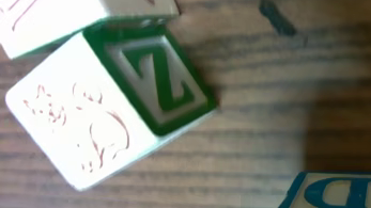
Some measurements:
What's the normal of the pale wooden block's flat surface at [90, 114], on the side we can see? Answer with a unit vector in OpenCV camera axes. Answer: [-0.52, 0.27, -0.81]
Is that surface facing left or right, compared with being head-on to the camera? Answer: Left.
